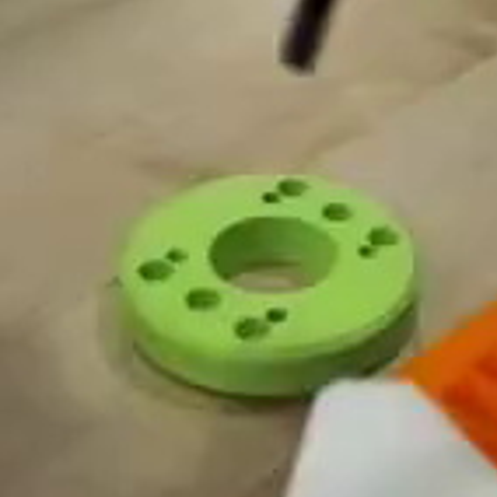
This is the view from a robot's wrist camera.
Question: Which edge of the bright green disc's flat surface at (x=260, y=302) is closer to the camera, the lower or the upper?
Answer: the lower edge

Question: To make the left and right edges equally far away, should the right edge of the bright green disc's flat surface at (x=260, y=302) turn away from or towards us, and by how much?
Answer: turn it 2° away from us

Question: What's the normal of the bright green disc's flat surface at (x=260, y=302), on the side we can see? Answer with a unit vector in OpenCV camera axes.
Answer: x=-0.02, y=-0.77, z=-0.64

